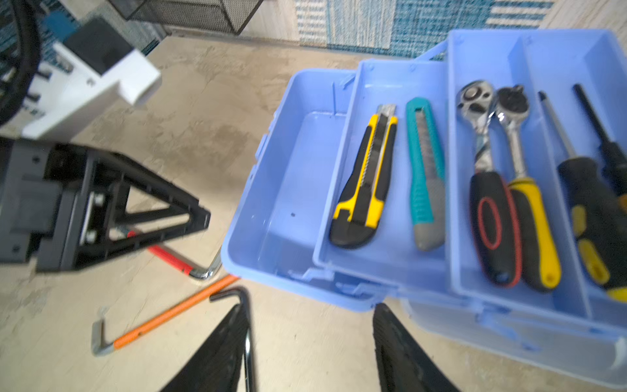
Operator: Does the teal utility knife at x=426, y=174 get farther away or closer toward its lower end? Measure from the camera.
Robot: Closer
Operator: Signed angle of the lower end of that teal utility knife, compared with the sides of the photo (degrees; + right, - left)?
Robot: 4
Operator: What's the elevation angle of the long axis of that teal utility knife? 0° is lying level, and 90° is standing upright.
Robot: 1°
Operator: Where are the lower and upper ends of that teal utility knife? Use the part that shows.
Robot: x=431, y=251 and x=419, y=96
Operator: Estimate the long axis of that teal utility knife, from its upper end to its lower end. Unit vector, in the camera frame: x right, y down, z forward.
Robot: [-0.16, 0.88, -0.45]
